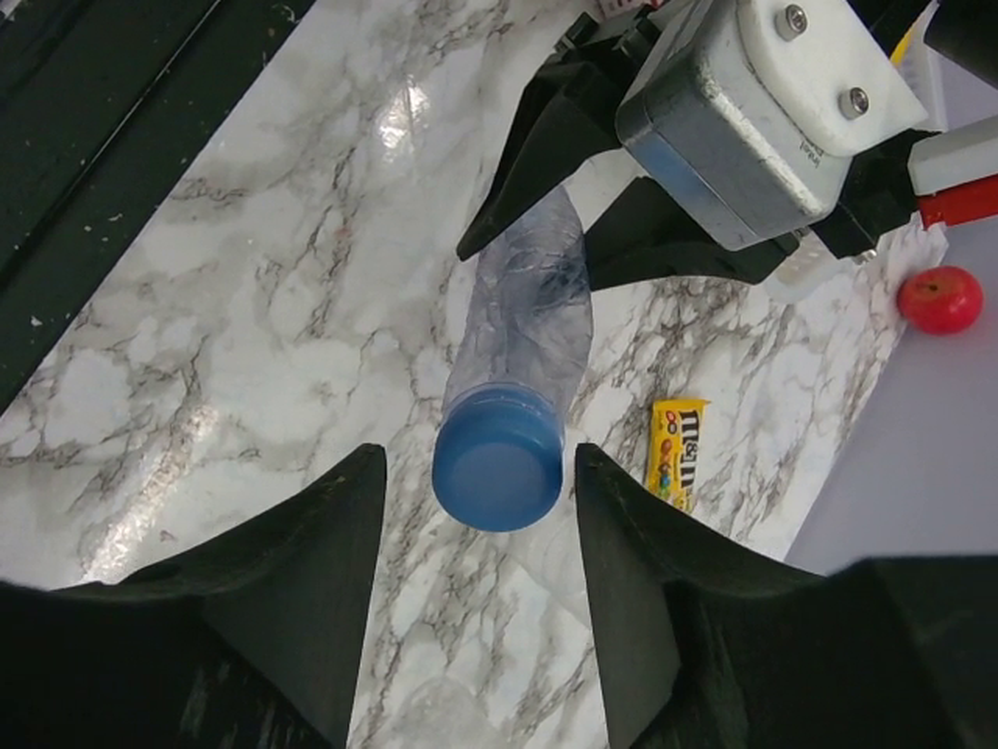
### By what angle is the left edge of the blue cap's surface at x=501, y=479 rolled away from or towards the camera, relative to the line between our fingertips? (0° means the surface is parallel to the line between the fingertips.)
towards by 4°

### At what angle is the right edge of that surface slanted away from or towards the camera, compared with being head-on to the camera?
away by 5°

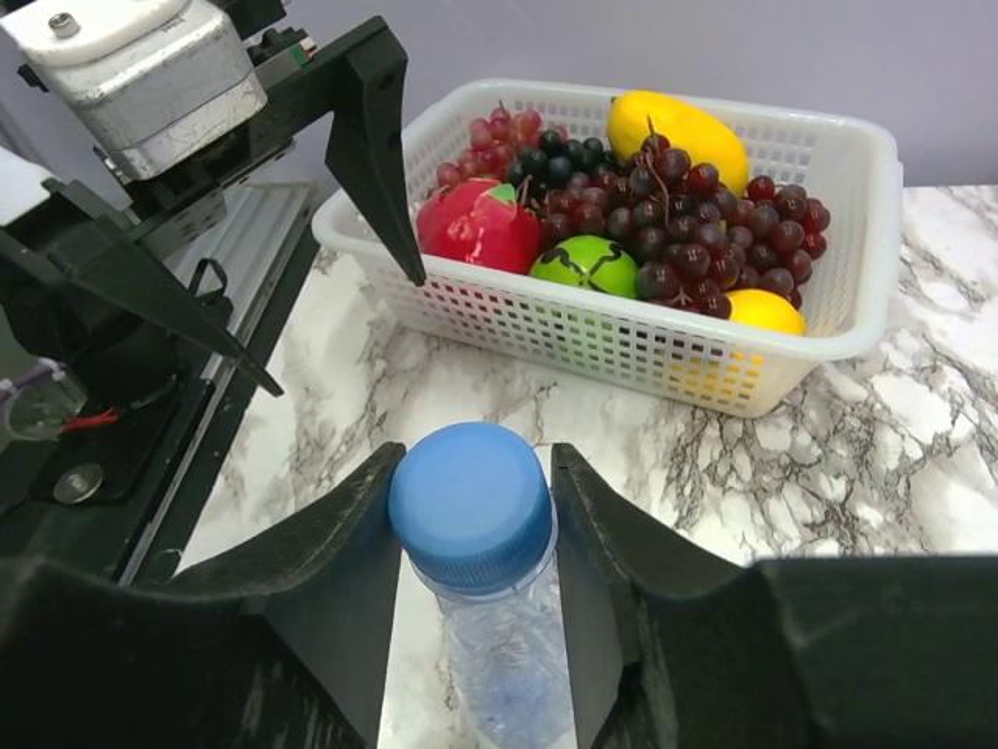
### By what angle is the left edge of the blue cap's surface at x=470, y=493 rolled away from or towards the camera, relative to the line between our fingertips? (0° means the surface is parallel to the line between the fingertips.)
away by 5°

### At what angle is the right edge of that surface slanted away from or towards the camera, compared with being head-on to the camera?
towards by 9°

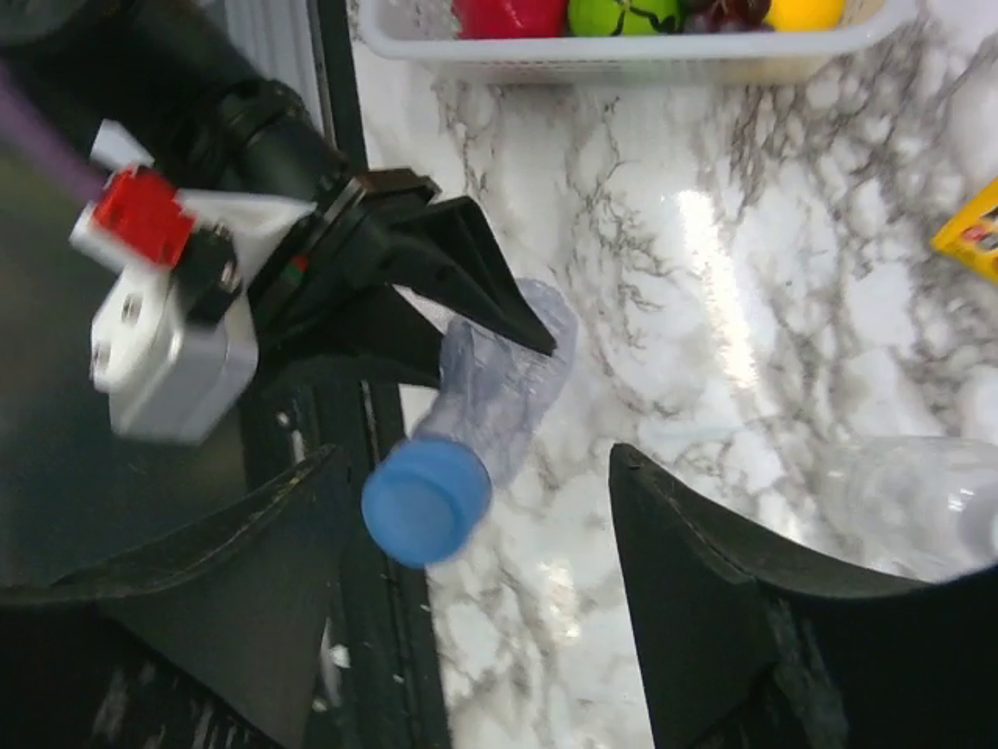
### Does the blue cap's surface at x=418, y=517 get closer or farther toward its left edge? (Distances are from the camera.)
farther

